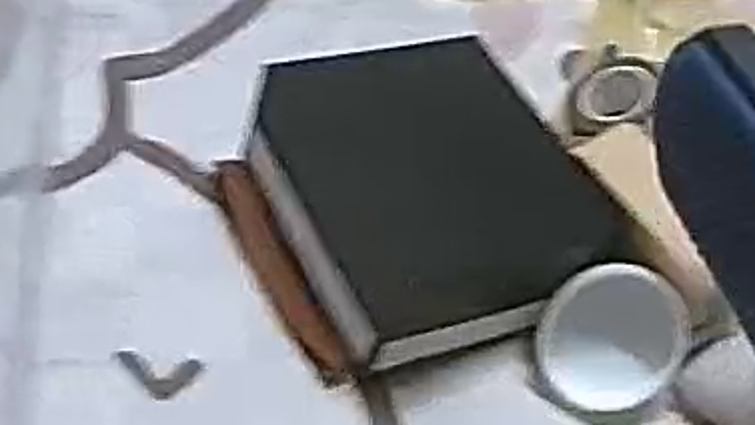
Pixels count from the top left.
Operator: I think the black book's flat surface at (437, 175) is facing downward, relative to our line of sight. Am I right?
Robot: No.
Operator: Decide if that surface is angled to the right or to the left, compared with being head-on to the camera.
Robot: To the right.
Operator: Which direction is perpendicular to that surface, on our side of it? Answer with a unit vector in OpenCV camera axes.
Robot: (0.22, -0.67, -0.71)
